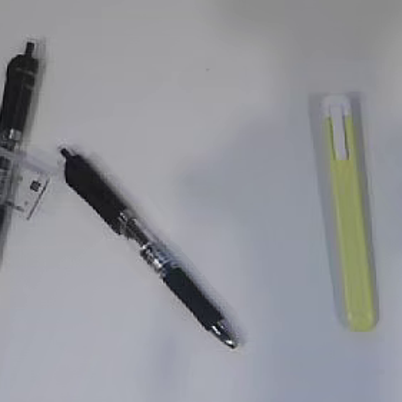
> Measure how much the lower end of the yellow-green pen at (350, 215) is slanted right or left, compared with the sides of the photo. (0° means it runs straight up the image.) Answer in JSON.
{"direction": "right", "degrees": 7}
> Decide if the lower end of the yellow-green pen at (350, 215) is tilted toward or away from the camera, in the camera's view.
Toward.
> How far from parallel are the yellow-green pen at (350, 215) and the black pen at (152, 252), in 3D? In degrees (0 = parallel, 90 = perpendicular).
37 deg.
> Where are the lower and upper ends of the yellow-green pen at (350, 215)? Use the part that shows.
(363, 331) and (336, 94)
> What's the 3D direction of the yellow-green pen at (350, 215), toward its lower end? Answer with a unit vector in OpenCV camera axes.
x=0.09, y=0.98, z=-0.18
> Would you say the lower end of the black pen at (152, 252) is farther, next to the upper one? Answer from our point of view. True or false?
False.
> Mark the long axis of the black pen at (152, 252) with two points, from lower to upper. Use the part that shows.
(237, 345) and (60, 151)
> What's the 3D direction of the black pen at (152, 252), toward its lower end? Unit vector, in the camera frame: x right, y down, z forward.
x=0.62, y=0.69, z=-0.36
